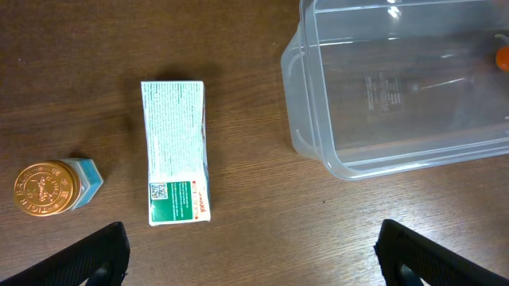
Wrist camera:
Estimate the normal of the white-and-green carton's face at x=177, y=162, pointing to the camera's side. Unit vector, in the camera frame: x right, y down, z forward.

x=0.17, y=0.01, z=-0.99

